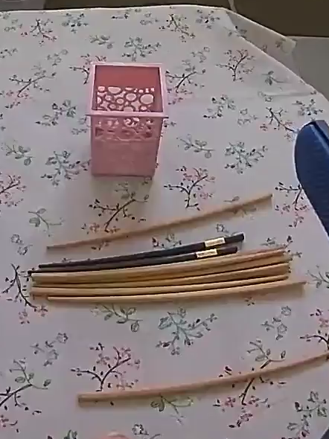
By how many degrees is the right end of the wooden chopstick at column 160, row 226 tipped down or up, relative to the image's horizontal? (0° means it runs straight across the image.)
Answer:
Up by 13°.
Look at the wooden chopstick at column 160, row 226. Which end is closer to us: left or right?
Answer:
The left end.
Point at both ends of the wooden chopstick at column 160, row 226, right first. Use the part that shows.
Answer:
column 272, row 195 and column 45, row 248
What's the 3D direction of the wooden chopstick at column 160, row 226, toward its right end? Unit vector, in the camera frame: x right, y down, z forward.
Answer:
[0.94, -0.22, 0.24]
